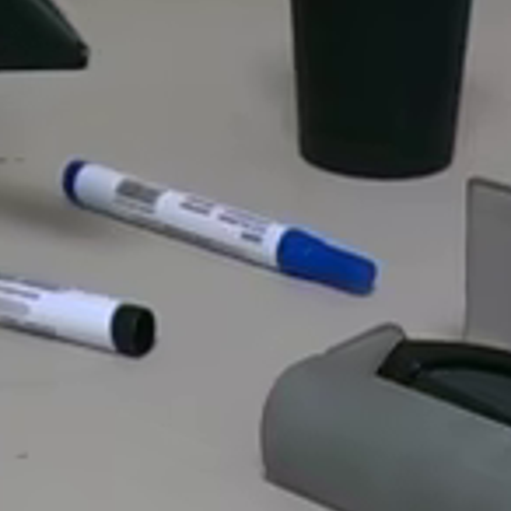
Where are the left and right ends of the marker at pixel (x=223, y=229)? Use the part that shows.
(x=63, y=178) and (x=375, y=278)
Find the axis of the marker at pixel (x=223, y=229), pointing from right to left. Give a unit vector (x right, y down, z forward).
x=-0.77, y=-0.22, z=0.60
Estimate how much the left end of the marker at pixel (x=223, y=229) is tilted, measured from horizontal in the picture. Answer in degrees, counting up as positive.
18
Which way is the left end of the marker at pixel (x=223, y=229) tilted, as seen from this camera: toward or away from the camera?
away from the camera
